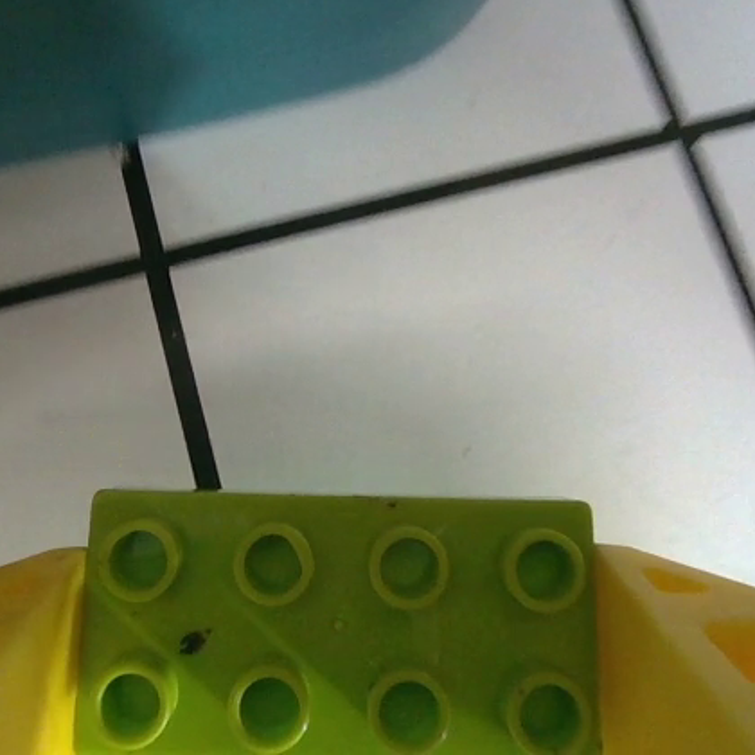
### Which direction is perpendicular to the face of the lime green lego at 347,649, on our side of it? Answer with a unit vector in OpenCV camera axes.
x=0.08, y=-0.10, z=-0.99

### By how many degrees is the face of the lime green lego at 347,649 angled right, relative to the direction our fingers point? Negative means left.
1

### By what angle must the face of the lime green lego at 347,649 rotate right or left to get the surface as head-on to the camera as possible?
Turn it left by 2 degrees.

